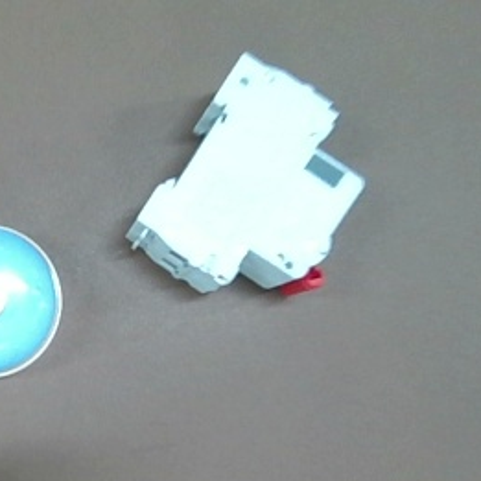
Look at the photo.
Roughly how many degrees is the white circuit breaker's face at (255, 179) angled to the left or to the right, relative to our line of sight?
17° right
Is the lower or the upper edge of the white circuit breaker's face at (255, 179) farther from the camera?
upper
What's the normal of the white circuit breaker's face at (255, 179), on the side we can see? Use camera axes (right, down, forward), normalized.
(0.27, -0.17, -0.95)
